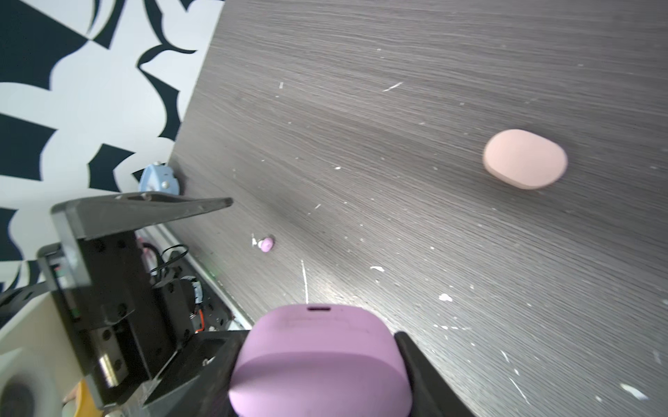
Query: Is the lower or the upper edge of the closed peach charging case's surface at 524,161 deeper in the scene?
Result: The upper edge.
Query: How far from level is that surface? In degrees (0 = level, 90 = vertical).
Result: 2 deg.
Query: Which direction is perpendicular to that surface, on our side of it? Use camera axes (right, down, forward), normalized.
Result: (-0.46, -0.08, -0.89)
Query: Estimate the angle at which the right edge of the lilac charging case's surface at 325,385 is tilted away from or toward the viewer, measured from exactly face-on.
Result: 1 deg away from the viewer.
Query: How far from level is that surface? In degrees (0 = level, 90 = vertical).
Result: 34 deg.
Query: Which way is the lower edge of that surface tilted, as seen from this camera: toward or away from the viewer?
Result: Away from the viewer.
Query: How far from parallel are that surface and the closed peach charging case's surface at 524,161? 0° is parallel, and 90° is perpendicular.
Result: 34 deg.
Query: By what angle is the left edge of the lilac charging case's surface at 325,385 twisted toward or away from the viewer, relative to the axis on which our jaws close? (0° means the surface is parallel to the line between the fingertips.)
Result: 1 deg away from the viewer.
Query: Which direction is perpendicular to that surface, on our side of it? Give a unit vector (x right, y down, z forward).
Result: (0.06, 0.21, -0.98)
